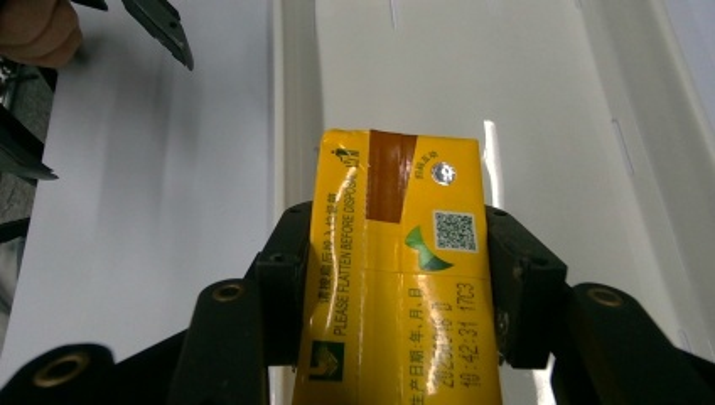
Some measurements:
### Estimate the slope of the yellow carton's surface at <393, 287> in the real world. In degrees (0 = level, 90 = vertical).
8 deg.

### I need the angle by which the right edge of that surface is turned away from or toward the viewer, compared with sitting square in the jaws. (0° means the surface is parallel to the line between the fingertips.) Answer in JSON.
{"direction": "away", "degrees": 2}

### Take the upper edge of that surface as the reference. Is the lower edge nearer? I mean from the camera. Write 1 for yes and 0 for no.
1

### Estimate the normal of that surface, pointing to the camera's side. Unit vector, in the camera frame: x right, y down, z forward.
(0.05, -0.36, -0.93)

